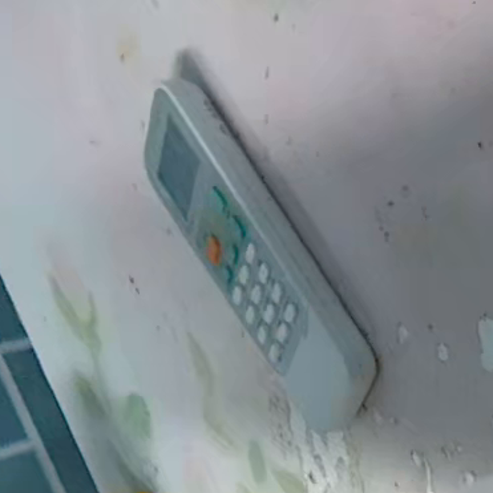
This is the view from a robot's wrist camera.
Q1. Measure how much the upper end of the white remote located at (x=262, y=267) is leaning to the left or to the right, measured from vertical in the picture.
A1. to the left by 31°

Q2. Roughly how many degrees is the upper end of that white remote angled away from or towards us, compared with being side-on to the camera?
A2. away from us by 25°

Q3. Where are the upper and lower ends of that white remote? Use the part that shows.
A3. (x=152, y=86) and (x=355, y=420)

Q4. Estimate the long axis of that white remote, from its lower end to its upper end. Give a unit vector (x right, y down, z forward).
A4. (-0.42, -0.80, 0.43)

